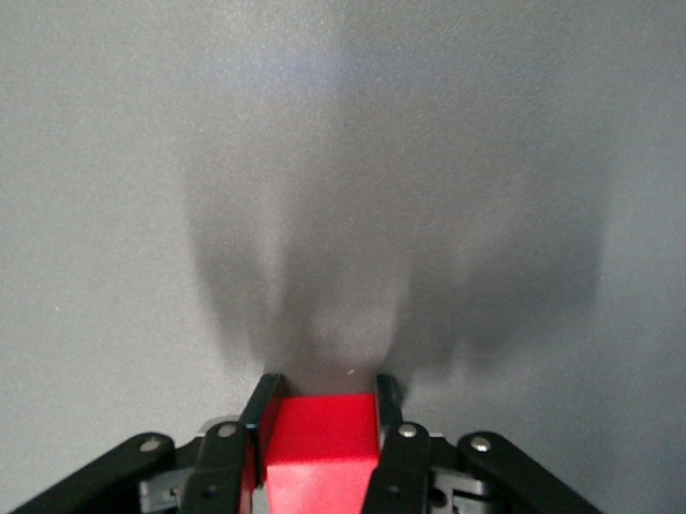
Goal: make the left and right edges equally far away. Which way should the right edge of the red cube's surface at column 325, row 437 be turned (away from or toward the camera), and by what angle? turn it away from the camera by 6°
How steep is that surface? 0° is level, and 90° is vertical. 88°
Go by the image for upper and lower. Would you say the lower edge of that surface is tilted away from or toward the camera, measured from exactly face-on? toward the camera
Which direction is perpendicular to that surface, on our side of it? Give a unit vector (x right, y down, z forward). x=-0.05, y=-0.98, z=-0.19
